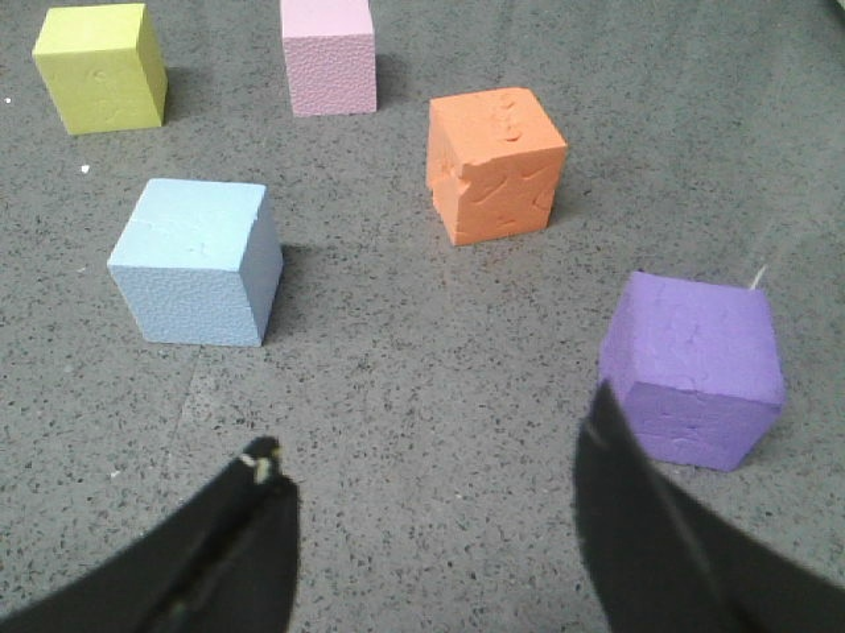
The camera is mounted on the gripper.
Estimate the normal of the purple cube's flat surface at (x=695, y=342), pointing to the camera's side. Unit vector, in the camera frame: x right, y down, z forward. x=0.03, y=-0.62, z=-0.79
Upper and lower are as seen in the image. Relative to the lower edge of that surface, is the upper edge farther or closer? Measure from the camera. farther
